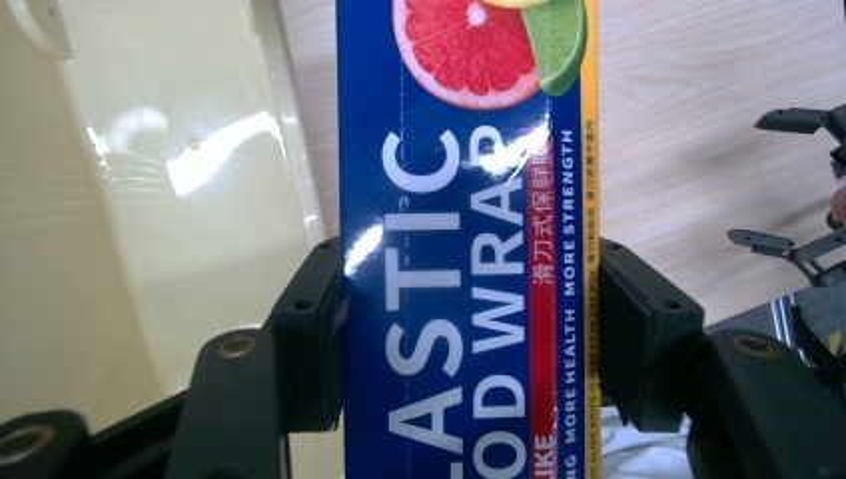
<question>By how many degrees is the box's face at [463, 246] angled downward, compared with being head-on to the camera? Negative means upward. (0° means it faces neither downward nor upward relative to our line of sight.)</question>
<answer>1</answer>
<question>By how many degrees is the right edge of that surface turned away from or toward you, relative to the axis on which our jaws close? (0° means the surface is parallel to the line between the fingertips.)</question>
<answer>2 deg away</answer>
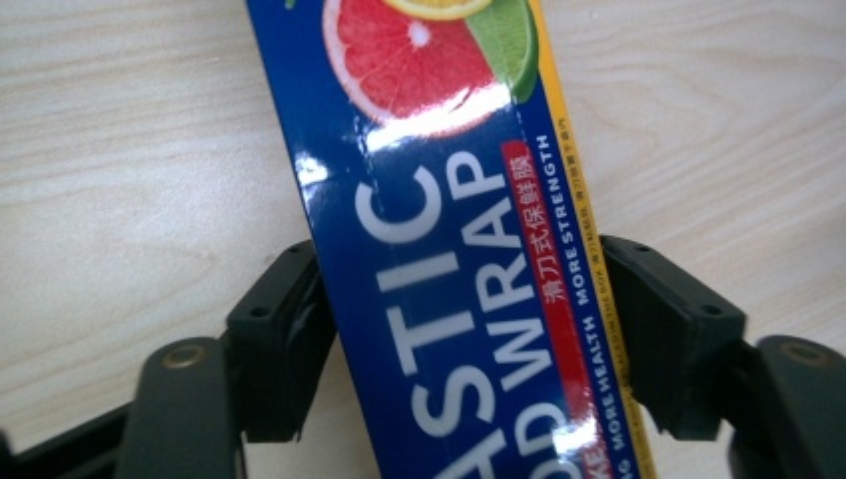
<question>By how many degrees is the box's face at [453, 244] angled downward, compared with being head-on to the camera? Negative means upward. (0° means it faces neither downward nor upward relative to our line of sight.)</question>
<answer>0</answer>
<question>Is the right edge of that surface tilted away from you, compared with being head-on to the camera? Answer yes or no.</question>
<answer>Yes</answer>
